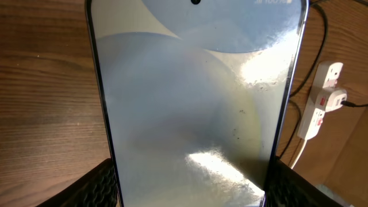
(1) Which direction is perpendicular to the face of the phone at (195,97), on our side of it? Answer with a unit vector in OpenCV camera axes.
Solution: x=-0.01, y=0.34, z=-0.94
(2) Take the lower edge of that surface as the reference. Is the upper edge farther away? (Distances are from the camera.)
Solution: no
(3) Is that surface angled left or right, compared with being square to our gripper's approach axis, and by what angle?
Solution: 0 deg
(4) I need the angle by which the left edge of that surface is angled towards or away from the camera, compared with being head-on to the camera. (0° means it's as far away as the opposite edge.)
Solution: 3 deg towards the camera
